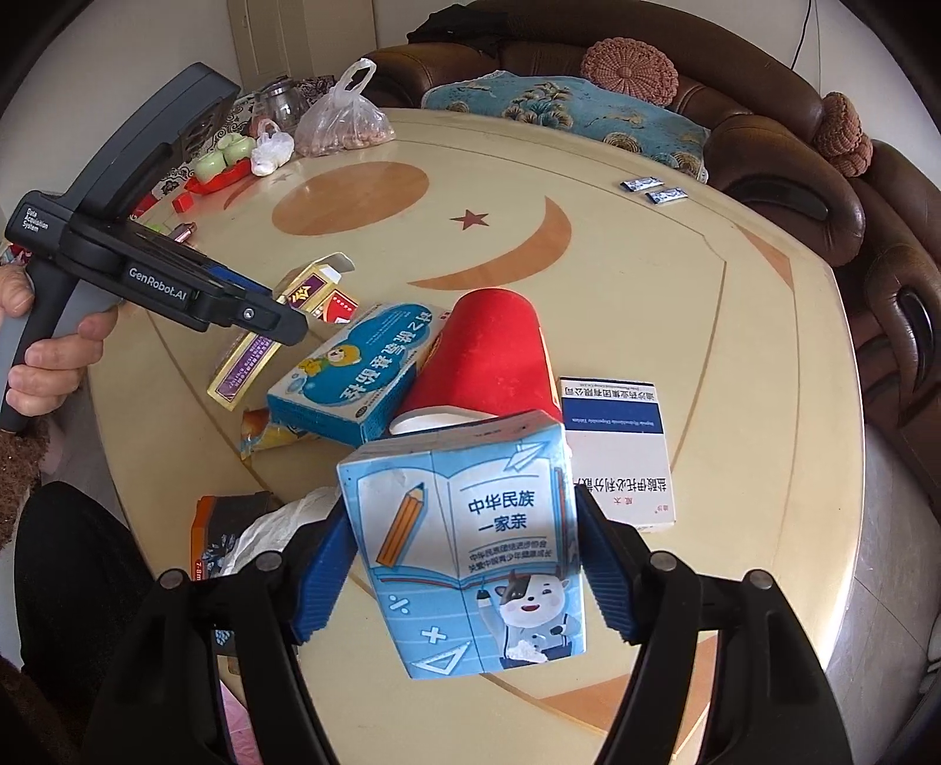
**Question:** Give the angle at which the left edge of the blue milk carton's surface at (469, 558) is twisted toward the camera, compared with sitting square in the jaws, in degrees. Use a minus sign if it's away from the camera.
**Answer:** -2

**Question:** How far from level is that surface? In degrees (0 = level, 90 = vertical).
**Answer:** 34°

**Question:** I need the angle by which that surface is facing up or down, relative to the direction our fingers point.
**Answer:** 12° up

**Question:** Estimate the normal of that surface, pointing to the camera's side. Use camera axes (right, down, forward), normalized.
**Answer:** [-0.01, 0.00, -1.00]

